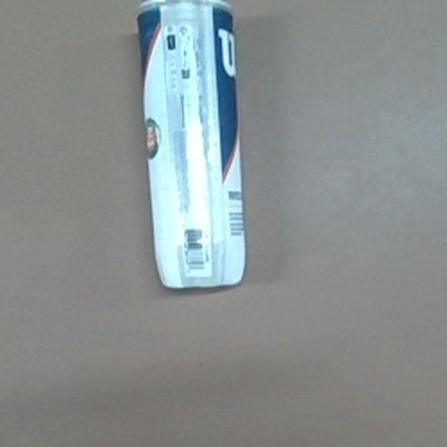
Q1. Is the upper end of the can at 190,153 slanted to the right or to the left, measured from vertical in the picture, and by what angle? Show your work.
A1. Ends: upper 178,0; lower 200,286
Result: left by 5 deg

